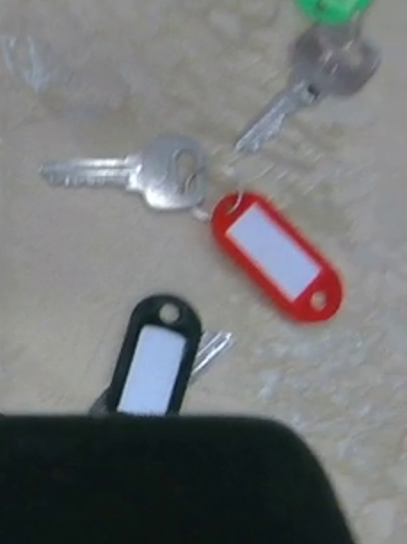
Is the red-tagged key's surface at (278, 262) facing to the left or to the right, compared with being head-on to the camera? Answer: to the right
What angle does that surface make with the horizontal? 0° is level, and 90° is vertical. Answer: 7 deg
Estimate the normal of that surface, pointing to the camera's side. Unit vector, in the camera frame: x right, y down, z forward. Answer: [0.40, -0.05, -0.92]
